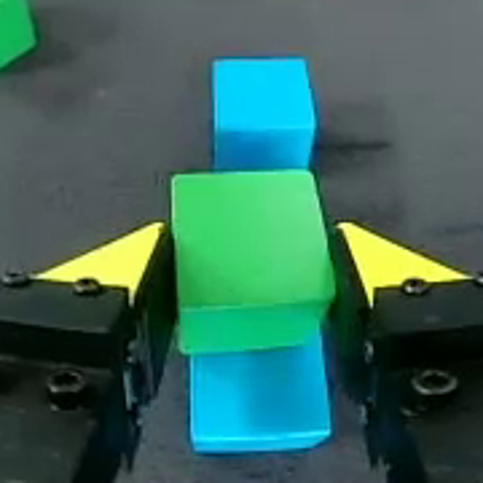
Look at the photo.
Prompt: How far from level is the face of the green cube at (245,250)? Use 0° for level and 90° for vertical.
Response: 1°

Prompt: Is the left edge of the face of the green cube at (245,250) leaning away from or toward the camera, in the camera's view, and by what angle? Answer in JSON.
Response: {"direction": "toward", "degrees": 2}

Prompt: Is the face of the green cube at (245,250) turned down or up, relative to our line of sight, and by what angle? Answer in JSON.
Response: {"direction": "up", "degrees": 28}

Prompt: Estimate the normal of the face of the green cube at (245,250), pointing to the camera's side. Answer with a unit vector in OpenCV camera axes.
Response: [0.03, -0.48, -0.88]

